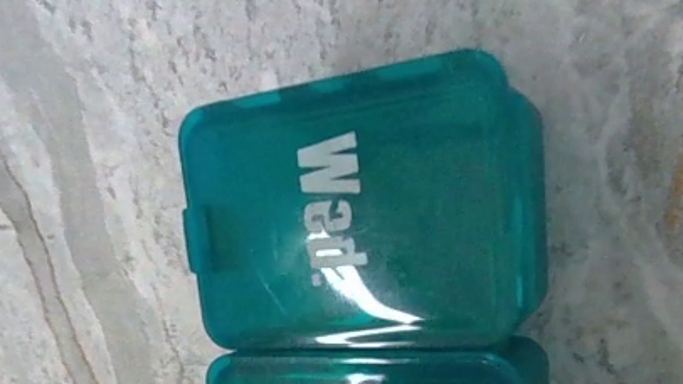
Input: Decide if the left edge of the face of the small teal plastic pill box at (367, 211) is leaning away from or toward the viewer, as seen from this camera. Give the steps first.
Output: Normal (right, down, forward): (-0.41, -0.03, -0.91)
Result: Away.
